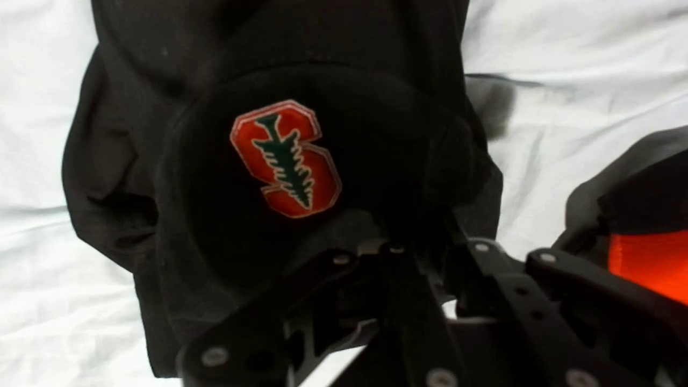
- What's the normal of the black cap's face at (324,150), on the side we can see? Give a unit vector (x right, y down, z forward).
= (0.05, 0.37, -0.93)
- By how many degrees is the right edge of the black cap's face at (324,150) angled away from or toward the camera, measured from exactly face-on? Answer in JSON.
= {"direction": "none", "degrees": 0}
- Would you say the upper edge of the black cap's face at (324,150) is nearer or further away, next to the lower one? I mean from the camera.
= nearer
